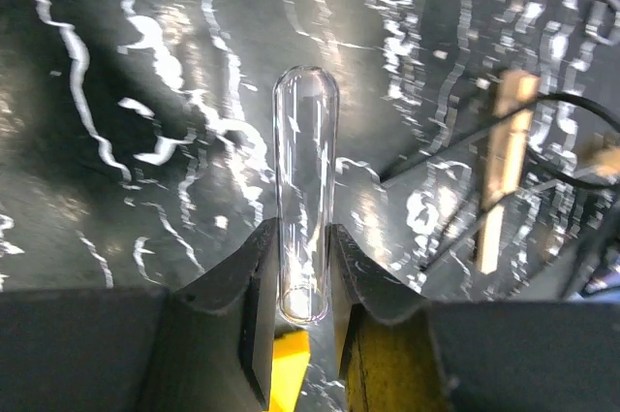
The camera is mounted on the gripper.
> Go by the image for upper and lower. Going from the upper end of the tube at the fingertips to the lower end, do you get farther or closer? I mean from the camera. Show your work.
Ends: lower 301,324; upper 307,66
Axis, upper to lower (right, down, forward): [-0.03, 0.85, 0.53]
Result: farther
